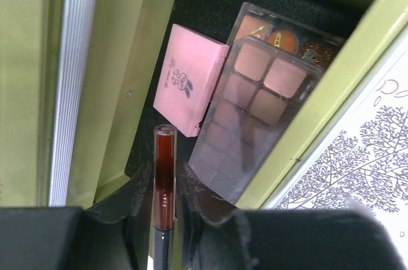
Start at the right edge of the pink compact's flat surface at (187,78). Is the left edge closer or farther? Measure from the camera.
farther

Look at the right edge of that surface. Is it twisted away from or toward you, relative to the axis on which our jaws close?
toward

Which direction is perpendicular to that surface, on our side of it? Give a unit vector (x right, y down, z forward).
[-0.65, 0.18, -0.74]

